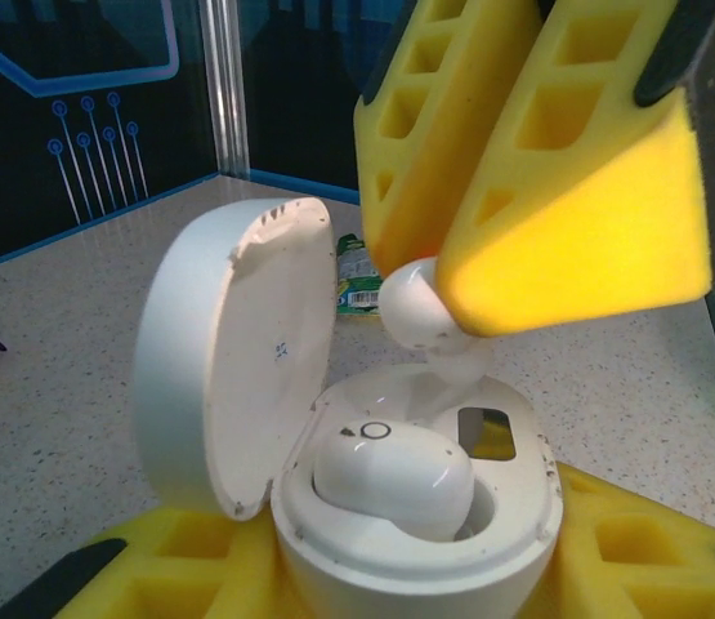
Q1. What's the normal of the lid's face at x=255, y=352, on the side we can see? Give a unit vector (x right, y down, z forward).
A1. x=0.98, y=0.04, z=-0.18

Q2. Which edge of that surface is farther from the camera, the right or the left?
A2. the right edge

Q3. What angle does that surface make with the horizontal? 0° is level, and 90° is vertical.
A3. 85 deg

